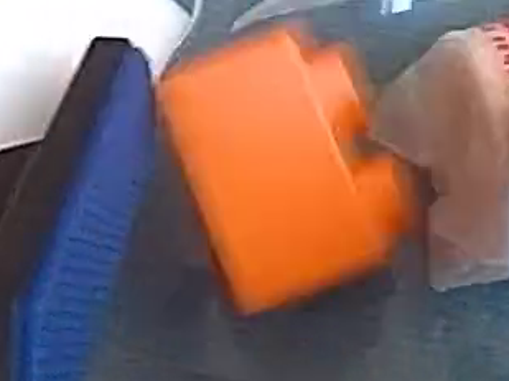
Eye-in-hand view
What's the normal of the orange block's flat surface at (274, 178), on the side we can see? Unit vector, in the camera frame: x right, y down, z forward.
x=-0.05, y=0.07, z=-1.00
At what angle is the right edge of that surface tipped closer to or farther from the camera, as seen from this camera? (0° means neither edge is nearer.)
2 degrees closer
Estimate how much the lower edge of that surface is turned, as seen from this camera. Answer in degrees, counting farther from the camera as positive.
3
